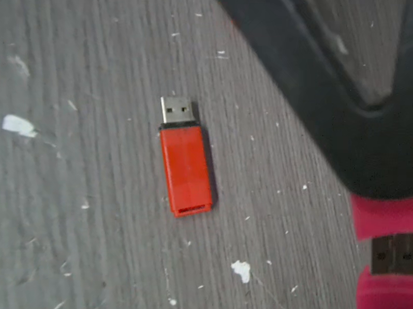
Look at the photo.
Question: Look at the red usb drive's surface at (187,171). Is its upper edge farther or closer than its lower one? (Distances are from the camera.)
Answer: farther

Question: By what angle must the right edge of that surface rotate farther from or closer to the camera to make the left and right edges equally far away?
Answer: 0 degrees

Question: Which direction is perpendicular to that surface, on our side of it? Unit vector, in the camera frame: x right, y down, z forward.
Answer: [0.05, -0.22, -0.97]

